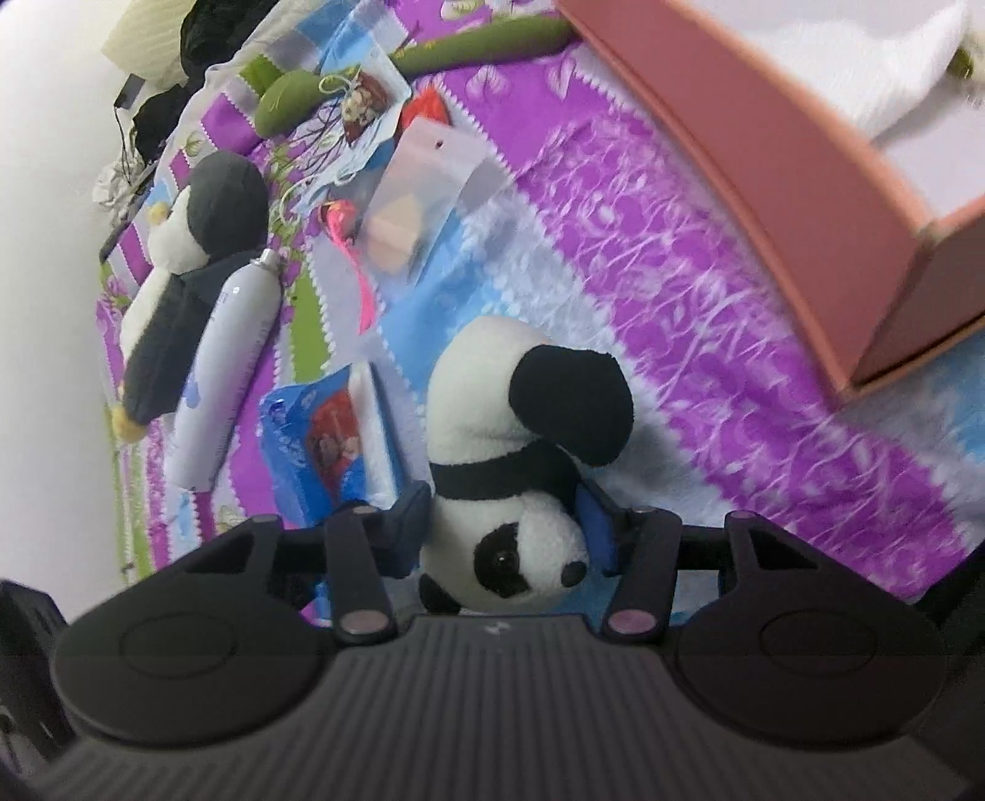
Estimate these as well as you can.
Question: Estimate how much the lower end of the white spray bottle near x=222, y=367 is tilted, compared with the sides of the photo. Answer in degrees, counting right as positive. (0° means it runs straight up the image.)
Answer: -20

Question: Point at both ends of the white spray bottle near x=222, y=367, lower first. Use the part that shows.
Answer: x=184, y=488 and x=273, y=250

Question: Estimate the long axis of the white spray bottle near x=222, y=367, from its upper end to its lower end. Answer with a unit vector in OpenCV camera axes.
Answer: [-0.41, 0.91, 0.00]

